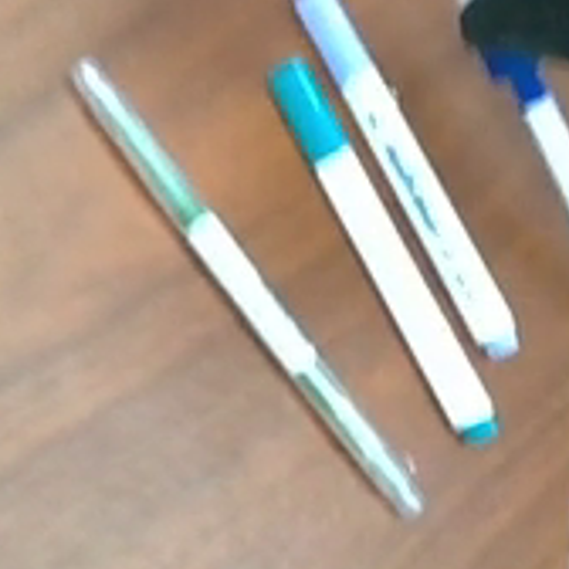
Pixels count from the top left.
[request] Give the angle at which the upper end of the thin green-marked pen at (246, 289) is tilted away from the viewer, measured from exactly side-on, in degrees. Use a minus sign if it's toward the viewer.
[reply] -5
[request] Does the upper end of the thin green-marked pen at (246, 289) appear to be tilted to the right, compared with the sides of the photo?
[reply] No
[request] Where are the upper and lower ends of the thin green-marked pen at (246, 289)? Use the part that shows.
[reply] (76, 65) and (417, 513)
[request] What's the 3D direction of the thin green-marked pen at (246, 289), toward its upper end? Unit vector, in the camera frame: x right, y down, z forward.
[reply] (-0.60, -0.79, -0.09)
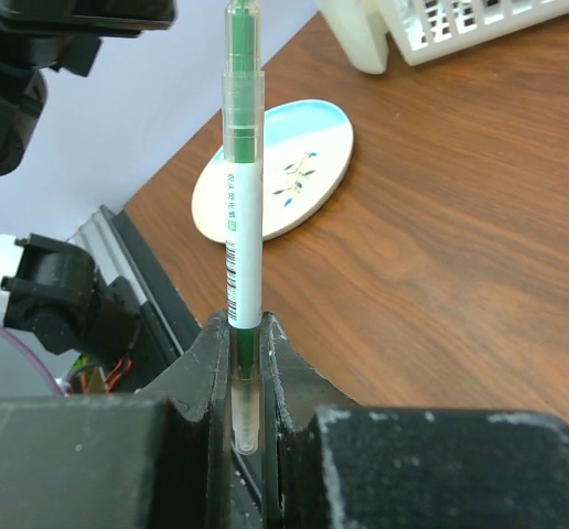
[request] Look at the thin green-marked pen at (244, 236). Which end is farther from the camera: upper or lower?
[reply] The lower end
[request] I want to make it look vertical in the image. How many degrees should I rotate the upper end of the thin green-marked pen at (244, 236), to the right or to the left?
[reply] 0 degrees
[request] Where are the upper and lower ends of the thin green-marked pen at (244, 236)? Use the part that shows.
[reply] (243, 0) and (246, 454)
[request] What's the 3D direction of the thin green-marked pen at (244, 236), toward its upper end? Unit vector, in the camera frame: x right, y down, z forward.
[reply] (0.03, -0.92, -0.39)
